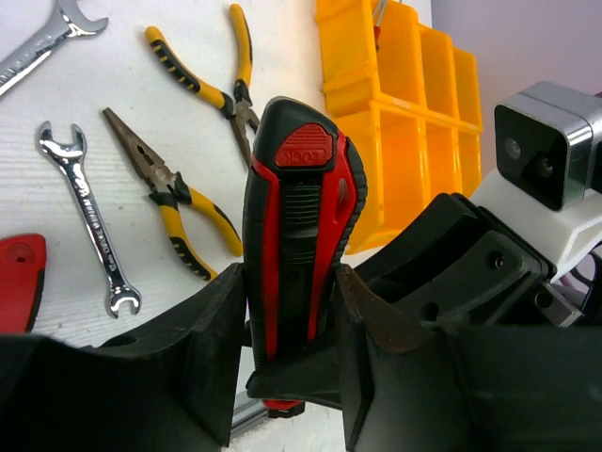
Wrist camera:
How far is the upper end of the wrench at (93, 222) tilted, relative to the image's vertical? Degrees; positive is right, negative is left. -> -22
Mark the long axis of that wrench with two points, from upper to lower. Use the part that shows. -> (53, 120) and (131, 315)
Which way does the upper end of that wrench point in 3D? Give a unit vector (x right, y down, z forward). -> x=-0.24, y=-0.94, z=-0.23
